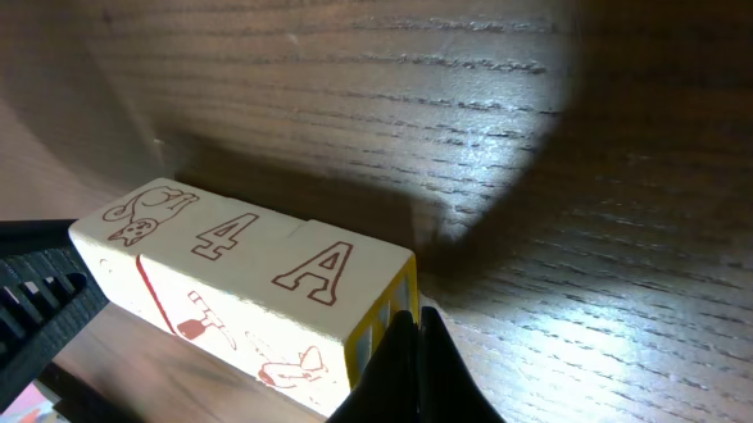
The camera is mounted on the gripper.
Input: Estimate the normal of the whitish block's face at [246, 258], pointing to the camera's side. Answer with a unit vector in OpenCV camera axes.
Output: x=-0.09, y=-0.81, z=-0.58
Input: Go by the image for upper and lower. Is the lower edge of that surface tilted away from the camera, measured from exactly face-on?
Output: No
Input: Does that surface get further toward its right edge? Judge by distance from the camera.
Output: No
